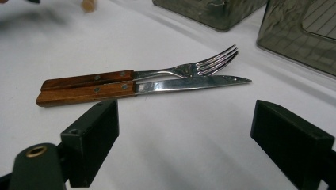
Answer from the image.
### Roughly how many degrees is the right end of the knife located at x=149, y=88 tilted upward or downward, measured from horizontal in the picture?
up by 6°

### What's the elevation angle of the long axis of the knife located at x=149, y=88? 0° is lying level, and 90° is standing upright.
4°

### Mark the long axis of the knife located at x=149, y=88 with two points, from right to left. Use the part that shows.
x=250, y=77 and x=36, y=99

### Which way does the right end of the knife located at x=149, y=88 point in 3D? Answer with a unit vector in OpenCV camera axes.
x=0.99, y=-0.10, z=0.00

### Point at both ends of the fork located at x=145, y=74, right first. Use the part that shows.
x=239, y=64 and x=39, y=85

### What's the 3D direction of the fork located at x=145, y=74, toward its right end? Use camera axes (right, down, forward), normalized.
x=0.99, y=-0.10, z=-0.01

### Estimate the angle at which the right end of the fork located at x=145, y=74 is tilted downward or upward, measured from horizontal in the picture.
up by 6°

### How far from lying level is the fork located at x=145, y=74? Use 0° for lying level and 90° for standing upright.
3°

